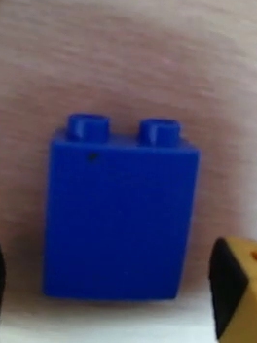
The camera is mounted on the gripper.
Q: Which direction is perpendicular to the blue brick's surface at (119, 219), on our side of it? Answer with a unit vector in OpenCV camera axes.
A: x=0.09, y=0.27, z=-0.96
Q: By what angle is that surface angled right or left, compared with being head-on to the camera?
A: right by 4 degrees
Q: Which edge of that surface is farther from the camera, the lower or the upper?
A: the lower edge
